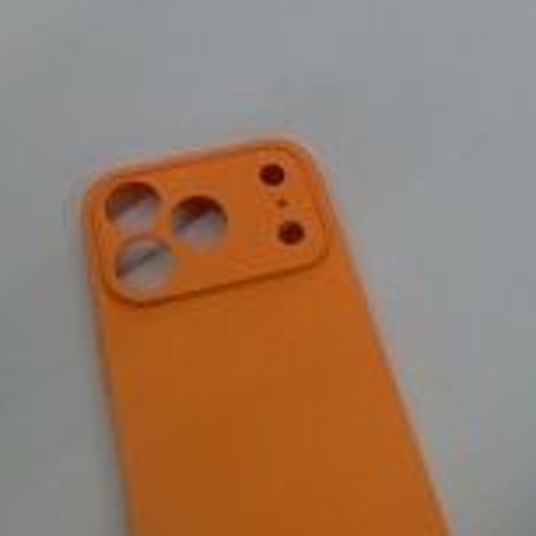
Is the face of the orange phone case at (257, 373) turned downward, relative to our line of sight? no
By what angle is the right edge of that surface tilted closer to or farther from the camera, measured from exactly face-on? 2° farther from the camera
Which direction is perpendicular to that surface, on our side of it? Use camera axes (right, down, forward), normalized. [0.05, -0.37, -0.93]
